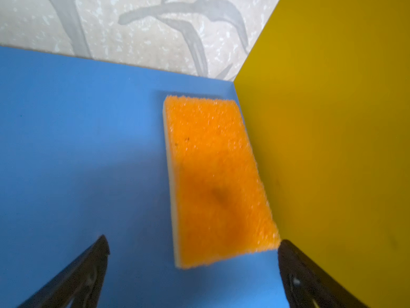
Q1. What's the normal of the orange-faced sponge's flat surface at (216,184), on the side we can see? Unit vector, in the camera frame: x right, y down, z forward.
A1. (0.31, -0.41, -0.86)

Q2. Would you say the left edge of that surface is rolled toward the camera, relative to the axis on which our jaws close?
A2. yes

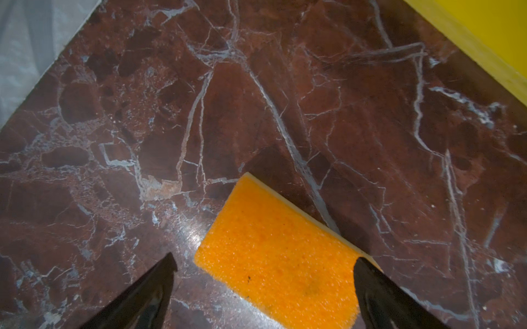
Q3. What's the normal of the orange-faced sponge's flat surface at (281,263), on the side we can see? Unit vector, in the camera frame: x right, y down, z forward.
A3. (-0.01, 0.04, -1.00)

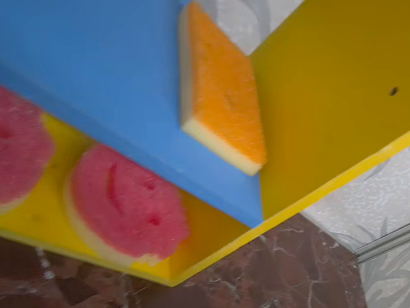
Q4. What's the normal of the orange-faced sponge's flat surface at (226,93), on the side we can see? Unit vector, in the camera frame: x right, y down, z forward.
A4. (0.62, -0.53, -0.58)

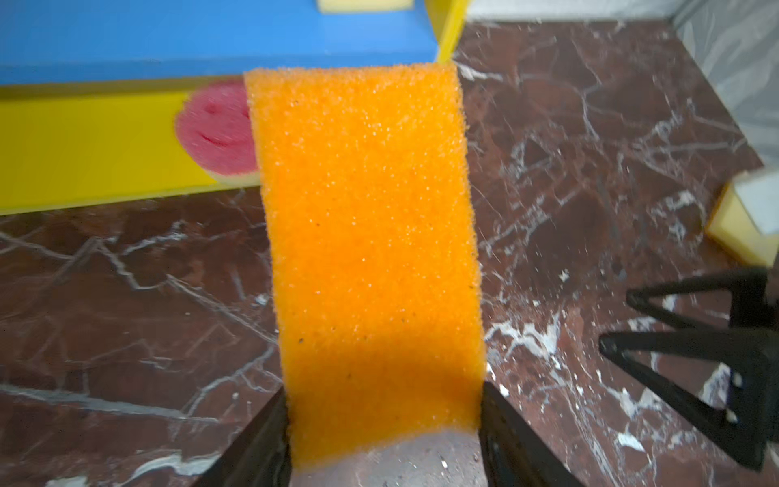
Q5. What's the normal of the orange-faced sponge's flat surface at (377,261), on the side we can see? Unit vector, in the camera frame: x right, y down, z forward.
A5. (0.12, -0.04, -0.99)

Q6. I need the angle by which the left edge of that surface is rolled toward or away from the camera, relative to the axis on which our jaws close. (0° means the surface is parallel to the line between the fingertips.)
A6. 6 deg toward

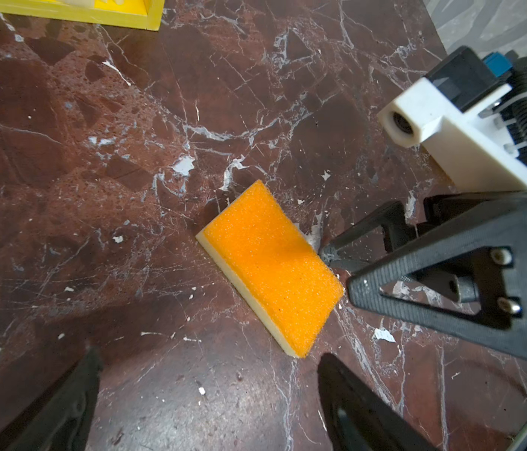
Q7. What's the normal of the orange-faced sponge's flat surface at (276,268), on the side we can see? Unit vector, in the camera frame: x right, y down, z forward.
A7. (0.53, -0.24, -0.81)

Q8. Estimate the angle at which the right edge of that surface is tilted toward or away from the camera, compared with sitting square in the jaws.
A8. 20 deg away

